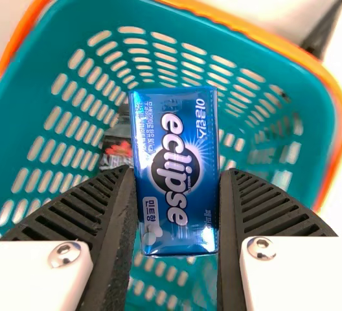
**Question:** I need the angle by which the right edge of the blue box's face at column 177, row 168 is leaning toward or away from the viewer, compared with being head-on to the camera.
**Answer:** Toward by 3°

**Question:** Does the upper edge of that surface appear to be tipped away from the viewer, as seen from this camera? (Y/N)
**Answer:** N

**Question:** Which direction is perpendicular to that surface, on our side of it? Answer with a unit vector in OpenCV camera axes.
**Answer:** [-0.08, 0.13, -0.99]

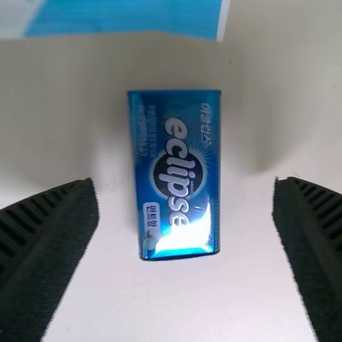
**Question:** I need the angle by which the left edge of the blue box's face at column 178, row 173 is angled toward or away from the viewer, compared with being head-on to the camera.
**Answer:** Toward by 5°

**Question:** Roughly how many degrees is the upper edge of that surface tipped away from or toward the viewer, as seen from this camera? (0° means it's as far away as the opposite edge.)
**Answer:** Toward by 15°

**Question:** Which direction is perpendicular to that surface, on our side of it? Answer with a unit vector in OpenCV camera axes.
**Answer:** [0.07, 0.26, -0.96]

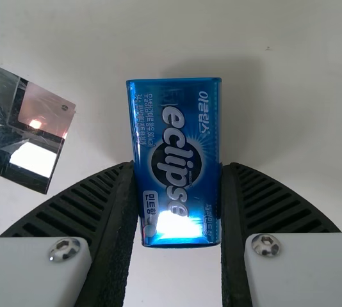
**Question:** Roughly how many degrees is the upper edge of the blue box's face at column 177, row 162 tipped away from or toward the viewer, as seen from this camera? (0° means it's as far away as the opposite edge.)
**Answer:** Toward by 15°

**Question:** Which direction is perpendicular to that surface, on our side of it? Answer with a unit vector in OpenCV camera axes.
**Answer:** [-0.10, 0.23, -0.97]

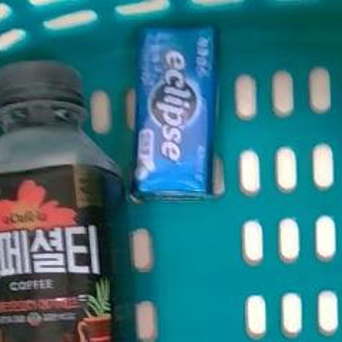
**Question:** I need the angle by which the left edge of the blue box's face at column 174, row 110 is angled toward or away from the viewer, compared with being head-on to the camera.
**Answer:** Away by 5°

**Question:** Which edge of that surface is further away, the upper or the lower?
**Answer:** Upper

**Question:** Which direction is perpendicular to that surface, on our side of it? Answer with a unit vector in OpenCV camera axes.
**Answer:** [-0.10, -0.21, -0.97]

